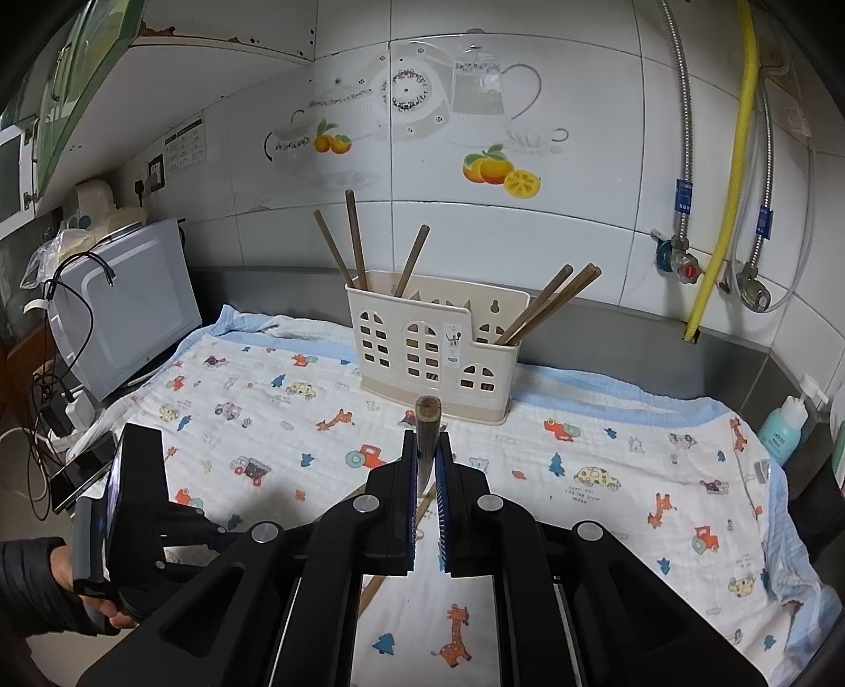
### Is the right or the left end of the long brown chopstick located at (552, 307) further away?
left

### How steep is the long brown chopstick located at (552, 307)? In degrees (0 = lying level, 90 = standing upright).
54 deg

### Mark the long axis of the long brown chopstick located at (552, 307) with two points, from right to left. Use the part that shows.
(598, 266) and (505, 346)

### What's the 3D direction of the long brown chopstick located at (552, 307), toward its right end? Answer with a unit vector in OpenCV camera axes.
(0.29, -0.42, -0.86)

